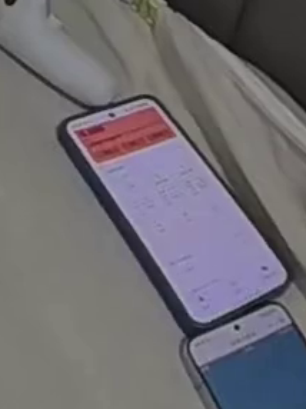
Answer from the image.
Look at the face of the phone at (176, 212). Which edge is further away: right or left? the right edge
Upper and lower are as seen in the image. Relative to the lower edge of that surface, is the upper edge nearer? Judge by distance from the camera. no
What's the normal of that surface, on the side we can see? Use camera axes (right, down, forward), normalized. (0.30, -0.62, -0.73)
